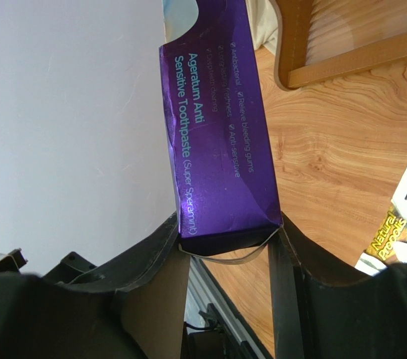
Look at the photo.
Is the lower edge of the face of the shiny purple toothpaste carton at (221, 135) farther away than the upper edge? no
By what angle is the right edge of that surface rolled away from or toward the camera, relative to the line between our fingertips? toward by 3 degrees
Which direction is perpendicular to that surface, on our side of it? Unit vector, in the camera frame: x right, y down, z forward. (-0.14, -0.20, -0.97)
